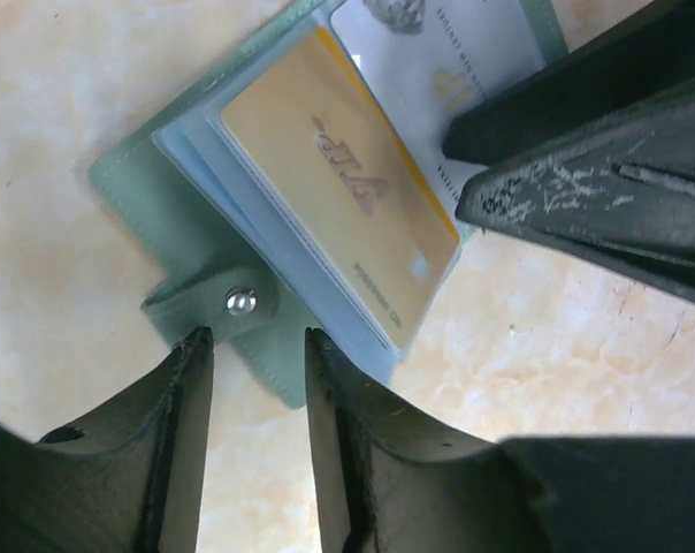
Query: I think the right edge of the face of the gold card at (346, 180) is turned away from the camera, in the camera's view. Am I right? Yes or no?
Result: yes
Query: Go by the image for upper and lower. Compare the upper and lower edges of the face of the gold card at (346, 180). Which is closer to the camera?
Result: lower
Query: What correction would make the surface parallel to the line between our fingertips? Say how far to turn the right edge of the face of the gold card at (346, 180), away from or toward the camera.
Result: turn it 37 degrees toward the camera
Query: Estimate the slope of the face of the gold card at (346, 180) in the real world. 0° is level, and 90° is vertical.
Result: 27 degrees
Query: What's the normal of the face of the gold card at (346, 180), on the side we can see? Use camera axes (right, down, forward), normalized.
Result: (0.73, -0.12, -0.67)
